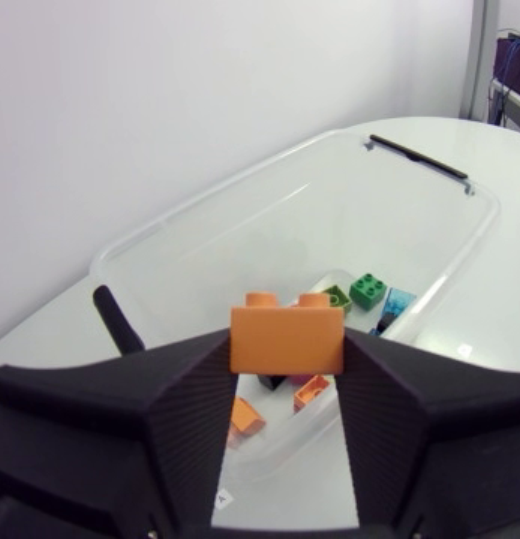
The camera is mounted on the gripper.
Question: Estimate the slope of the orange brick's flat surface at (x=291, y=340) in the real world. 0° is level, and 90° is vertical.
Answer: 36 deg

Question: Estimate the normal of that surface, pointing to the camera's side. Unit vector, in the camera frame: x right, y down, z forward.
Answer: x=-0.07, y=-0.11, z=-0.99

